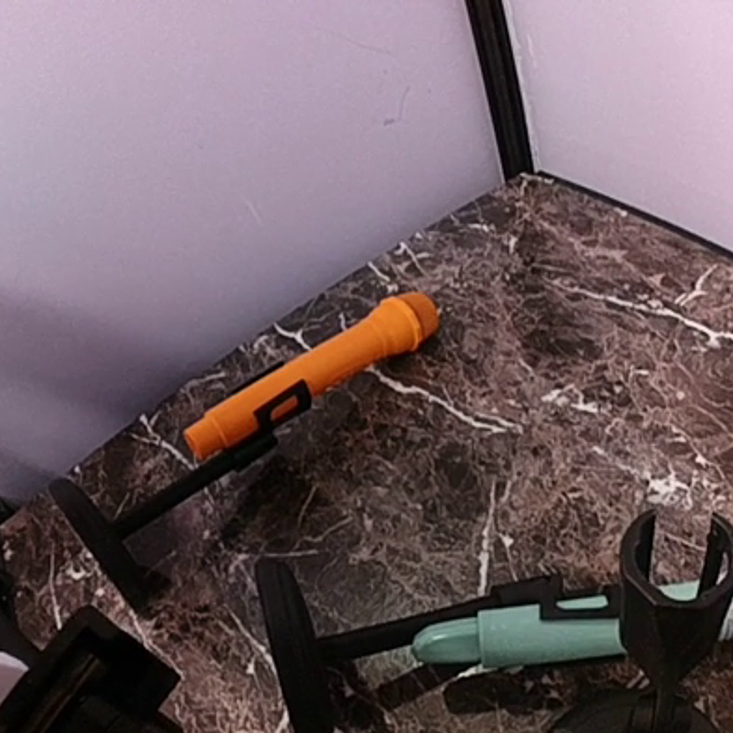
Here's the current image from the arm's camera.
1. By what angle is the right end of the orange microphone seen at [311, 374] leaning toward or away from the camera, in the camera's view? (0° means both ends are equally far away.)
Away from the camera by 23 deg.
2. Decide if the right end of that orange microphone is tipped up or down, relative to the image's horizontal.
Up.
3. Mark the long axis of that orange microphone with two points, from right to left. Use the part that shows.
[434, 305] and [190, 447]
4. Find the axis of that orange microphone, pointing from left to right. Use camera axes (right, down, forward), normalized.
x=0.77, y=-0.45, z=0.45
